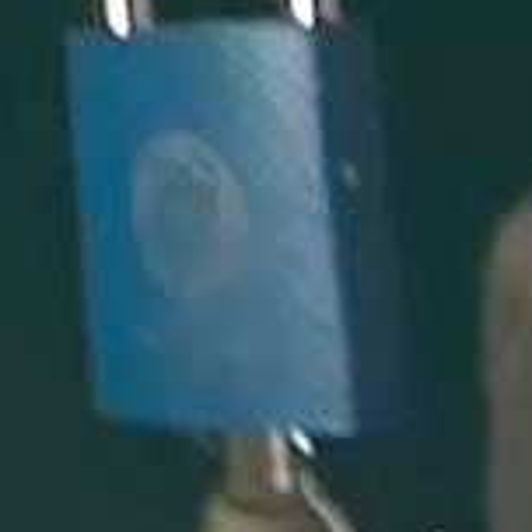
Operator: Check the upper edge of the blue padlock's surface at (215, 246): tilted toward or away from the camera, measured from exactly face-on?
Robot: Toward
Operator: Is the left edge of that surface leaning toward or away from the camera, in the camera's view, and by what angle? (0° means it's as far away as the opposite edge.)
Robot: Away by 34°
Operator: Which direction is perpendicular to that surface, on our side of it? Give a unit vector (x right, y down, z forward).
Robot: (-0.54, 0.14, -0.83)
